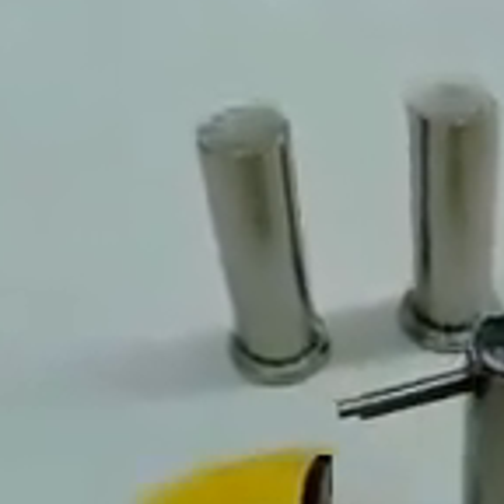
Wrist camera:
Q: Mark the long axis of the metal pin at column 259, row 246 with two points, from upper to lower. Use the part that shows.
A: column 241, row 106 and column 282, row 384
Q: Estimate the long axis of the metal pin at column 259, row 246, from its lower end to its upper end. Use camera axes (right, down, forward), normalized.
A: (-0.11, -0.77, -0.63)
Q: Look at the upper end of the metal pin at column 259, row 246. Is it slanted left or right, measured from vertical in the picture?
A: Left.
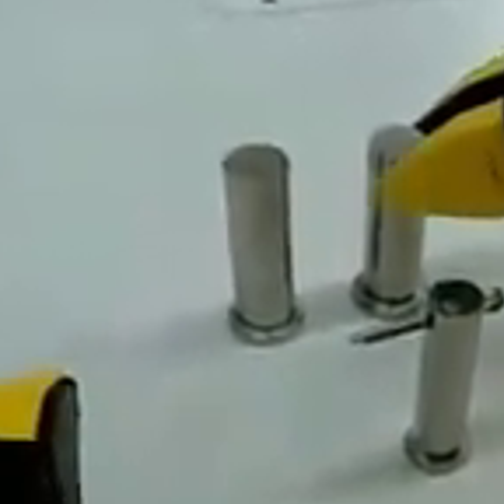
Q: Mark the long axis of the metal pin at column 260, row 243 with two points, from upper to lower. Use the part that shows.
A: column 255, row 145 and column 267, row 341
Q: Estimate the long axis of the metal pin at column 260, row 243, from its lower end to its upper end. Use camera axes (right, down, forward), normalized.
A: (-0.04, -0.78, -0.63)
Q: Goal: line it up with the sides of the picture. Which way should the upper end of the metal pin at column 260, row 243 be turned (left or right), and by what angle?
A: Turn it right by 3 deg.
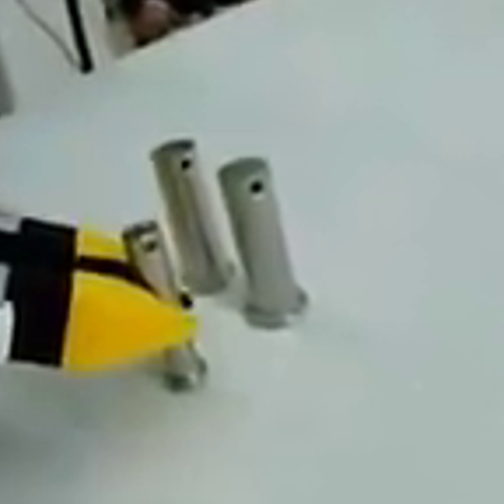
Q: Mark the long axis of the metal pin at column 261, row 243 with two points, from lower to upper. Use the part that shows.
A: column 282, row 327 and column 241, row 159
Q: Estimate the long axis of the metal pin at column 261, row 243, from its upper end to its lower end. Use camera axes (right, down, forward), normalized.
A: (0.22, 0.85, 0.48)
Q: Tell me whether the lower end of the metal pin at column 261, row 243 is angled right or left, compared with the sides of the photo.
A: Right.
